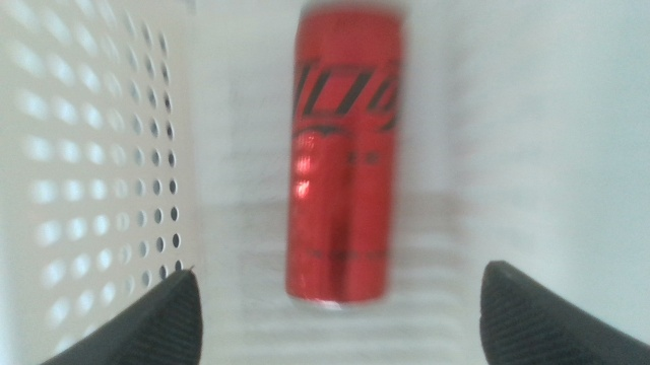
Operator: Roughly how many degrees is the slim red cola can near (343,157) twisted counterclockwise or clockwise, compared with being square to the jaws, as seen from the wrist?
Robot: Clockwise by 5 deg
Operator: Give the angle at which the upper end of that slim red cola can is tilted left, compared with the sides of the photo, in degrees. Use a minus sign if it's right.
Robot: -3
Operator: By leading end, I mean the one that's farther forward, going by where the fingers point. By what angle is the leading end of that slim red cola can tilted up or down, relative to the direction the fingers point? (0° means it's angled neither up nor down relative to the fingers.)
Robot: Up by 71 deg
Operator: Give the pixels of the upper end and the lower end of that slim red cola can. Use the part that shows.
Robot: (352,2) and (334,307)
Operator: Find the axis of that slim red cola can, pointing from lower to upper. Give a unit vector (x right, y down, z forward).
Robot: [0.06, -1.00, -0.03]
